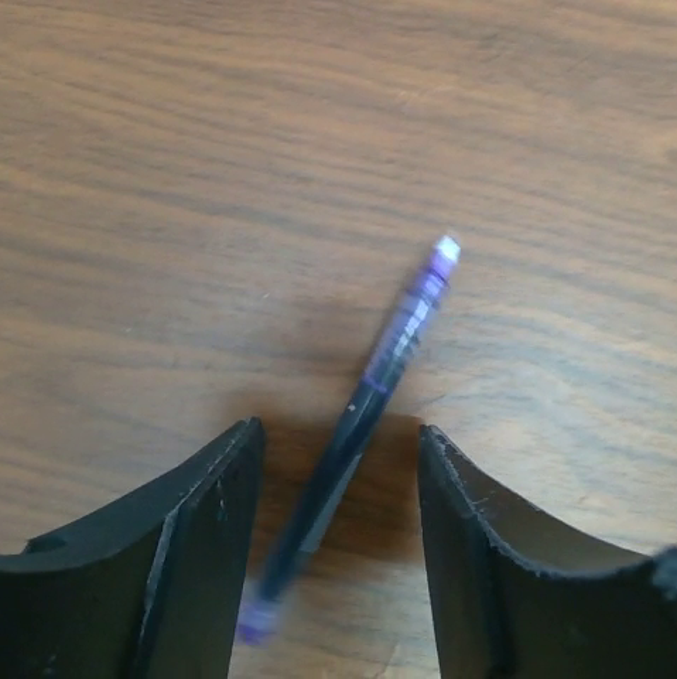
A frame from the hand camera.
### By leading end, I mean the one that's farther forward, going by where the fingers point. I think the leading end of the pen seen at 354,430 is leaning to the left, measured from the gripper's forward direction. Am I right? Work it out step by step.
Ends: upper 451,238; lower 246,643
Axis, lower to upper (right, down, forward): x=0.45, y=-0.89, z=-0.01
Fingers: x=0.03, y=-0.74, z=0.67
Result: No.

